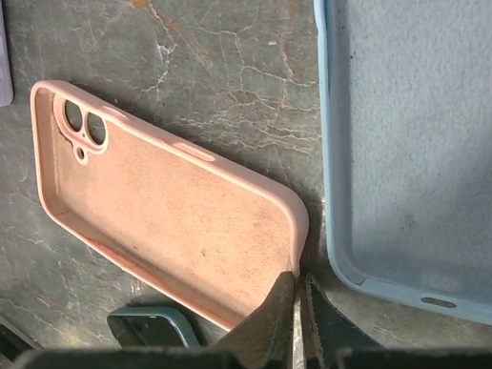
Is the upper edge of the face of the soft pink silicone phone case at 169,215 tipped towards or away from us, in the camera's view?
towards
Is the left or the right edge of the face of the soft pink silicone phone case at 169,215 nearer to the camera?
right
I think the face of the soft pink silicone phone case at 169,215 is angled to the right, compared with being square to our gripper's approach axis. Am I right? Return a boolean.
false
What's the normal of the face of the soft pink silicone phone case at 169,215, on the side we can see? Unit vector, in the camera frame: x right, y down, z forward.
x=-0.58, y=0.26, z=-0.77
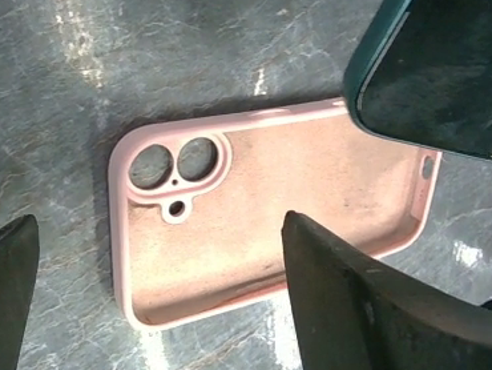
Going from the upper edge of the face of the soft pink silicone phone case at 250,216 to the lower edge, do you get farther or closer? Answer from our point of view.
farther
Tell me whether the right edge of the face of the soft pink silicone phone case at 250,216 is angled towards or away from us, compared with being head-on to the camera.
away
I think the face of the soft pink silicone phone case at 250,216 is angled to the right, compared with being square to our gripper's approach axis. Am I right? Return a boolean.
true
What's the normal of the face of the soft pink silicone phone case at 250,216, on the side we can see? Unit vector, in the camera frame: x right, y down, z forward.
x=0.56, y=0.37, z=-0.74
